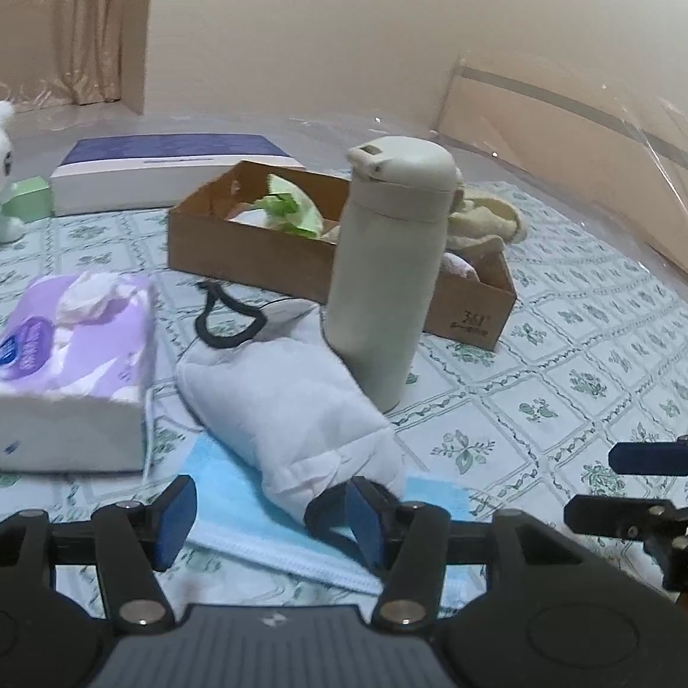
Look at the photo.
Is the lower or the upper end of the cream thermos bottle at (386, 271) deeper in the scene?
The lower end
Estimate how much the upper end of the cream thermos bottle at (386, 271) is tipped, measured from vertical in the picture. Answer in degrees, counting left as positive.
-10
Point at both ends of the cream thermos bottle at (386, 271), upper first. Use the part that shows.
(405, 136) and (360, 406)
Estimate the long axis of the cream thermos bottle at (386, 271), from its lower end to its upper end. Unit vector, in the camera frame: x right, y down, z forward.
[0.13, -0.83, -0.54]
